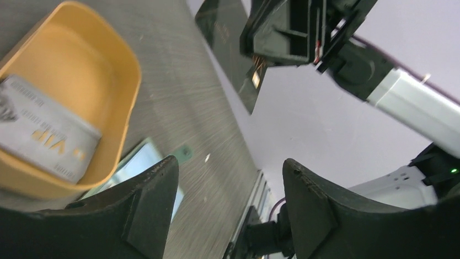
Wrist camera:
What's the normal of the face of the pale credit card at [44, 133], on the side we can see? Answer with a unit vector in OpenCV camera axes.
(0.88, -0.34, -0.33)
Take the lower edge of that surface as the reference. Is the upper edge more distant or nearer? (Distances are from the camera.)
more distant
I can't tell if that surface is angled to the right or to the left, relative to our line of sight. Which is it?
to the right
